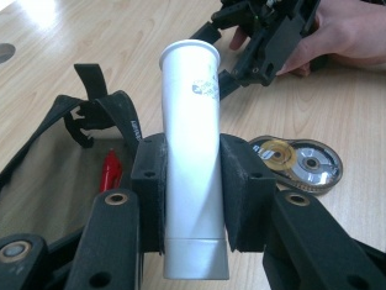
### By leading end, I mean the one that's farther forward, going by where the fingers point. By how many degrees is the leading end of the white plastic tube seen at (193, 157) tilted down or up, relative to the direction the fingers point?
55° up

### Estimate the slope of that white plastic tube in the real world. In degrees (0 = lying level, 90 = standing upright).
17°

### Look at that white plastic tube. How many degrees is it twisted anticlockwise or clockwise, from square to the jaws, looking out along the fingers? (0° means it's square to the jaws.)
0°

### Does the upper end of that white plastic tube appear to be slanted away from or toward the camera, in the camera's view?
away from the camera

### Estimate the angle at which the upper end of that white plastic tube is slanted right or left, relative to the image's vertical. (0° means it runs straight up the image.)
1° left

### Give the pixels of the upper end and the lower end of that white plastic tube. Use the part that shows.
(190, 39) and (195, 278)

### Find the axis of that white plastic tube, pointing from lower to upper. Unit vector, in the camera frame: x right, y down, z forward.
[-0.02, -0.95, 0.30]

